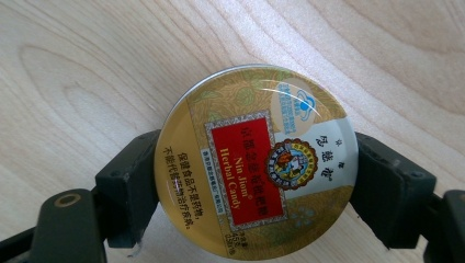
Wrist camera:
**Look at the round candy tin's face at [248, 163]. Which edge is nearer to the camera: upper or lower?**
The upper edge

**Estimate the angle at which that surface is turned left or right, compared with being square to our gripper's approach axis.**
Right by 2°

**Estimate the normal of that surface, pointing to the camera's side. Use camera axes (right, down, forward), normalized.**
x=0.05, y=0.23, z=-0.97

